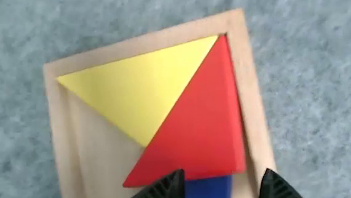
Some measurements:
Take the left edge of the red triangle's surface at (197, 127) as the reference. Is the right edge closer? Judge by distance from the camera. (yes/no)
yes
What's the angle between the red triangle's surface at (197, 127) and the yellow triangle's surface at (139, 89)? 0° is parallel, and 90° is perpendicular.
4°
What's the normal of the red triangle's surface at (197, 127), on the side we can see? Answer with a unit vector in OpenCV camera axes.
x=-0.39, y=-0.17, z=-0.91
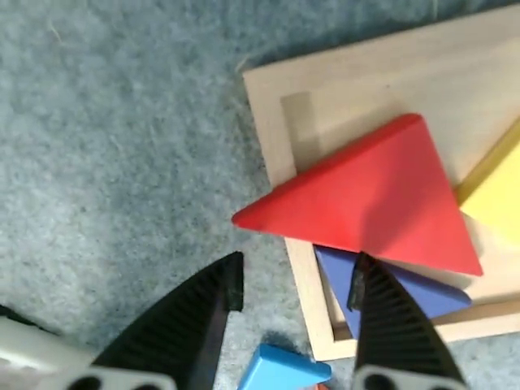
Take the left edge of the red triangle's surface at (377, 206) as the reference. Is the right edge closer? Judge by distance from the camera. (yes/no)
no
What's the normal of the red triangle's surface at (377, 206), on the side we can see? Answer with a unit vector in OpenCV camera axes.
x=0.08, y=0.35, z=-0.93
